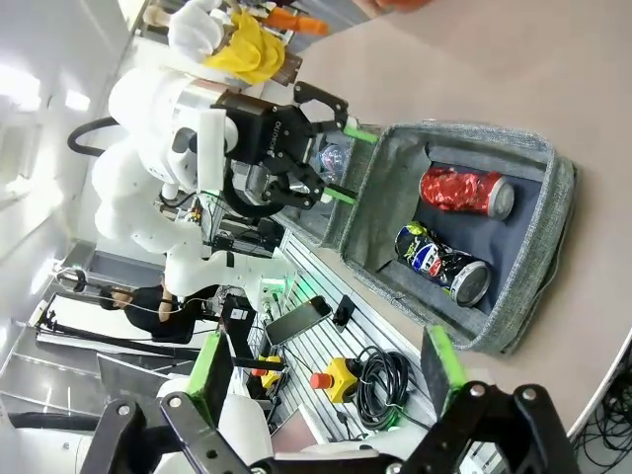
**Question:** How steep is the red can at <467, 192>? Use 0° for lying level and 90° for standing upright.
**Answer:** 4°

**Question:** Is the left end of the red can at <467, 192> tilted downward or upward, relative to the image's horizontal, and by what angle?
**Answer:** 9° up

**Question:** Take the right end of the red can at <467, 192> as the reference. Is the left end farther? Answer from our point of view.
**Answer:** yep

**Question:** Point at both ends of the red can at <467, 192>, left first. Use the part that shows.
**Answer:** <420, 185> and <513, 199>

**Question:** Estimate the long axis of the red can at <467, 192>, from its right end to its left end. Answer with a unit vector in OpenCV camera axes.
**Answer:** x=-0.49, y=-0.20, z=0.85

